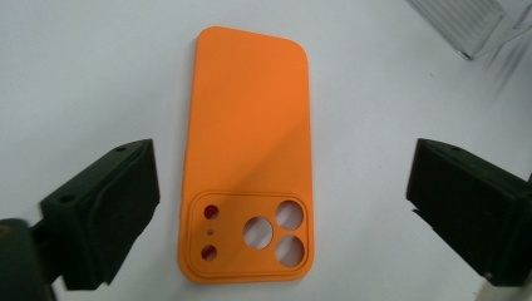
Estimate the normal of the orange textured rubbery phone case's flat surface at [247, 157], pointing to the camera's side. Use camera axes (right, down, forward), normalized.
[0.27, -0.26, -0.93]
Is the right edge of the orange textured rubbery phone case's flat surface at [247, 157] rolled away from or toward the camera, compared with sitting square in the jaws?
away
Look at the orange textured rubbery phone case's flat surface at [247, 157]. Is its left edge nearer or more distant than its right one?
nearer
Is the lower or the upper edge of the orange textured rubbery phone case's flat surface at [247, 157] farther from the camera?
upper
